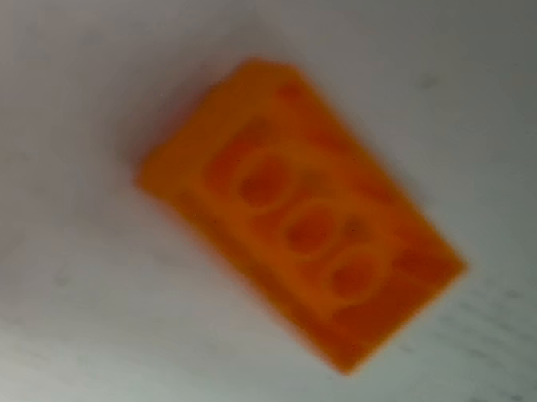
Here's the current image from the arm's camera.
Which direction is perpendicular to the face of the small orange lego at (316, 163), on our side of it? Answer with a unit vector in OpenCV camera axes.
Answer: x=0.64, y=0.43, z=-0.64
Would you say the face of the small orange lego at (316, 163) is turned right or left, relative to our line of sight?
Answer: Right
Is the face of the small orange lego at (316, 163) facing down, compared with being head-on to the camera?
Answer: Yes
